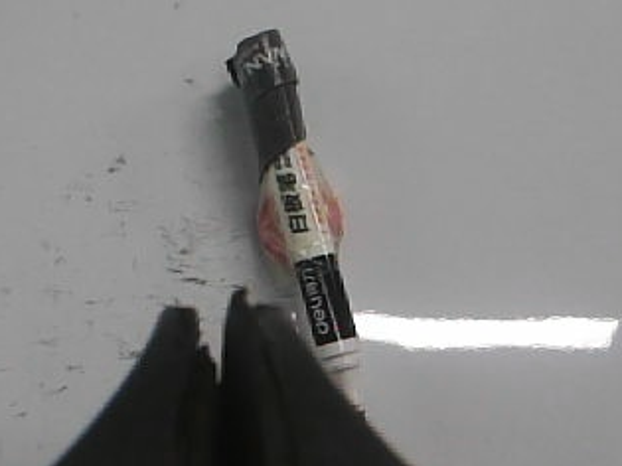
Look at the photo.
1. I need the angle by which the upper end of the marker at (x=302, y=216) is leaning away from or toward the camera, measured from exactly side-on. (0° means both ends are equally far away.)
7° away.
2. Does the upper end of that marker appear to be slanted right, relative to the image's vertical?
No.
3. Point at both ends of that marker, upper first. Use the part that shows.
(x=256, y=33) and (x=350, y=405)
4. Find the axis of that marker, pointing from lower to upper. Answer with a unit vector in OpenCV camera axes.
x=-0.24, y=-0.97, z=0.10
